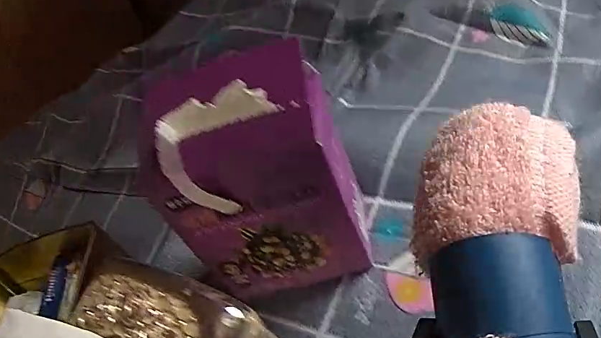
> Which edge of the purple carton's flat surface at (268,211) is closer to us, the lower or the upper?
upper
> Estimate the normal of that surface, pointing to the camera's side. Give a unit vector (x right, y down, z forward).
x=0.03, y=0.71, z=-0.71
